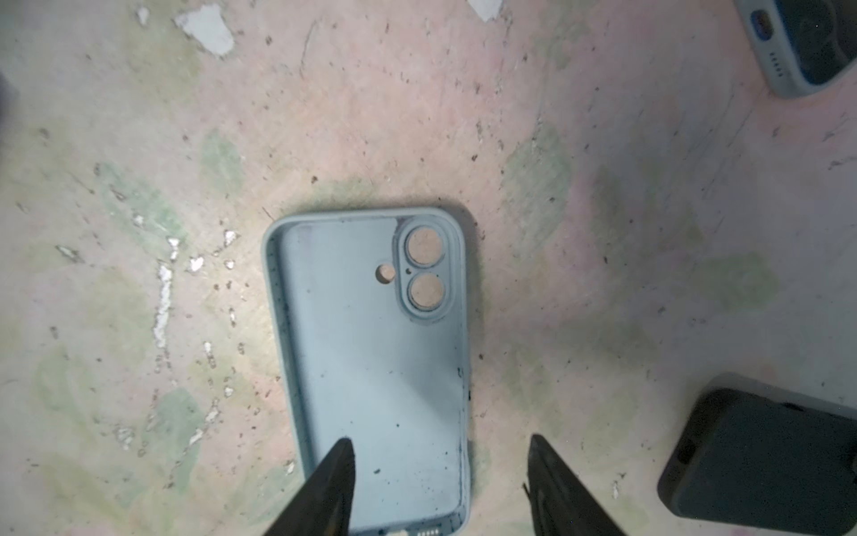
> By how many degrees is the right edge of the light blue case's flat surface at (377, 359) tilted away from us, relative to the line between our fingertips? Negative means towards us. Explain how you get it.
Normal (right, down, forward): (0.12, 0.20, -0.97)
Line between the fingertips: (1.00, 0.00, -0.01)
Result: 7
